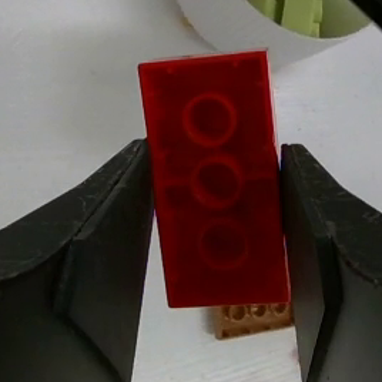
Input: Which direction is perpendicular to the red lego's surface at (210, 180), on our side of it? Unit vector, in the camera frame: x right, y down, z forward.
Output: [-0.12, 0.25, -0.96]
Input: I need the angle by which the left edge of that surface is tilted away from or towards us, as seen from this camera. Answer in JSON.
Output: {"direction": "away", "degrees": 5}
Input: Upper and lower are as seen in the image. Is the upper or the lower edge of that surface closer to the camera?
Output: The upper edge.
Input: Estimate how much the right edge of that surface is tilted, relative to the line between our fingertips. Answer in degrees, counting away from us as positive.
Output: -2
